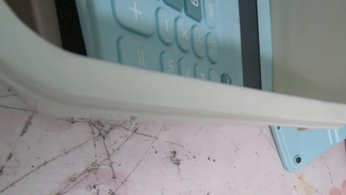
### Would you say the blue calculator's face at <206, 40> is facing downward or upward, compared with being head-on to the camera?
Upward.

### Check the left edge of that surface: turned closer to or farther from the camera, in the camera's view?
Closer to the camera.

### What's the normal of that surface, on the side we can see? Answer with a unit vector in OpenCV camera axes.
[0.57, -0.19, -0.80]

